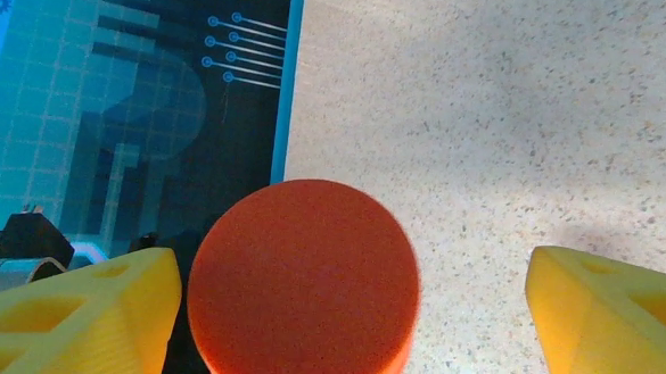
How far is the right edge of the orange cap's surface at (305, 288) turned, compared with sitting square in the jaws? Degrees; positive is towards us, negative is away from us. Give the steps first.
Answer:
Normal (right, down, forward): x=-0.08, y=-0.44, z=-0.90
Line between the fingertips: x=1.00, y=-0.01, z=-0.04
Result: 2
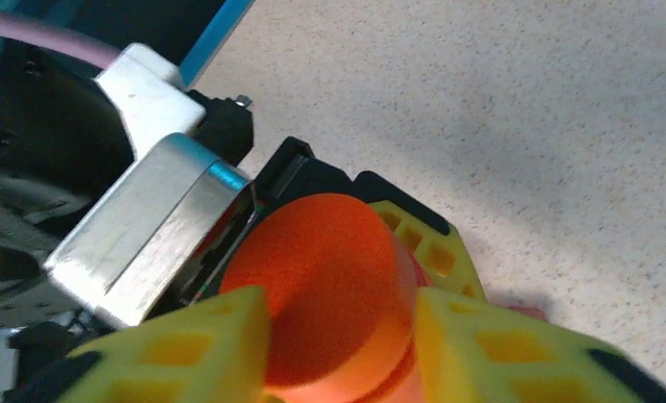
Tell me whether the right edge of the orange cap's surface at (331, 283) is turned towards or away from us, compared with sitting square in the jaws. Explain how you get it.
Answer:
Normal (right, down, forward): x=-0.38, y=-0.54, z=-0.75
Line between the fingertips: x=1.00, y=-0.01, z=-0.02
Result: towards
